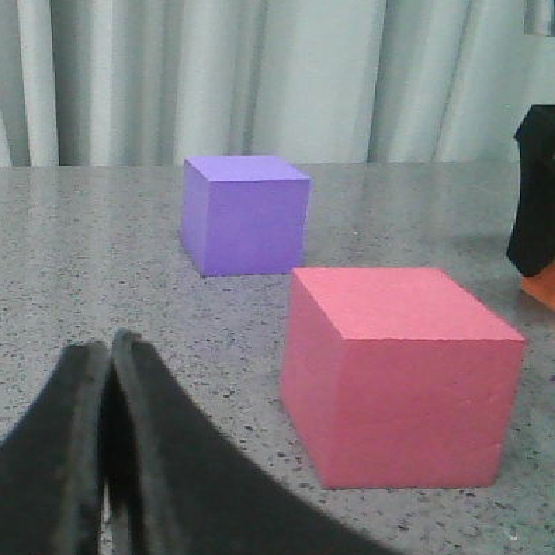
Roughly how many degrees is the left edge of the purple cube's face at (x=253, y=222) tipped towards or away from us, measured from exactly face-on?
19 degrees towards
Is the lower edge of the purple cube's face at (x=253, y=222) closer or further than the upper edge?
further
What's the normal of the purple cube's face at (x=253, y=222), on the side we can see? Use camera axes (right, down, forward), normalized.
x=0.34, y=0.40, z=-0.85
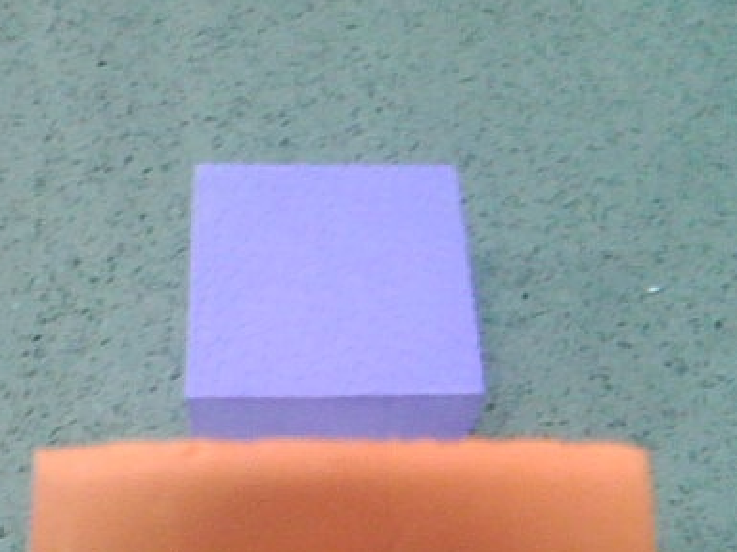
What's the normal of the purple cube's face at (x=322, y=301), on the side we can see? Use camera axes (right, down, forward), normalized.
x=0.06, y=-0.60, z=-0.80
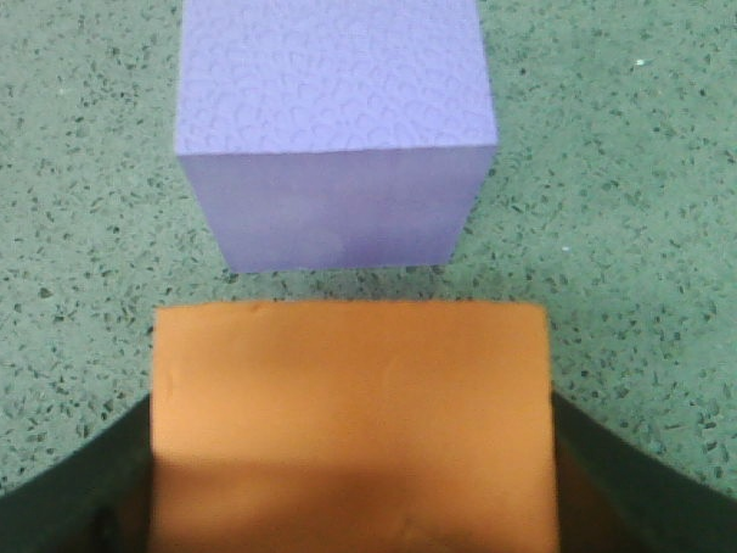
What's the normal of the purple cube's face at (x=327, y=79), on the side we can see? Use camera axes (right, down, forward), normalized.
x=0.02, y=-0.37, z=-0.93
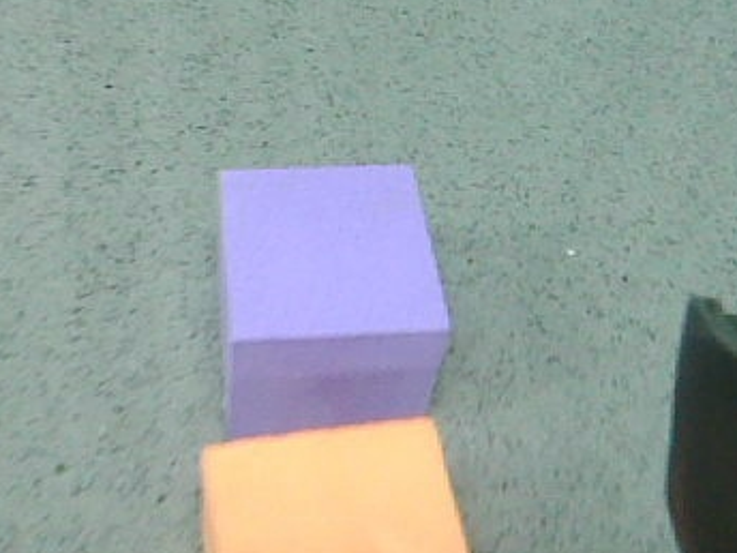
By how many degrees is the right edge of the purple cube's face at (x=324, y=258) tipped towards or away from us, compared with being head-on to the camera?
4 degrees away
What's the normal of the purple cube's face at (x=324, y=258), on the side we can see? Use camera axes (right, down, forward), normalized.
x=0.10, y=-0.57, z=-0.81
